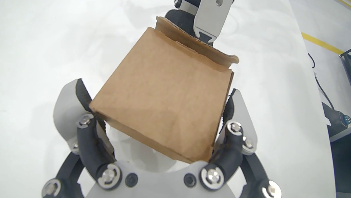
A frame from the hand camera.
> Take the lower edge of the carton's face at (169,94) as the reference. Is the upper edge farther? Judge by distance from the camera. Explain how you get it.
Normal (right, down, forward): x=0.27, y=-0.35, z=-0.90
Result: yes
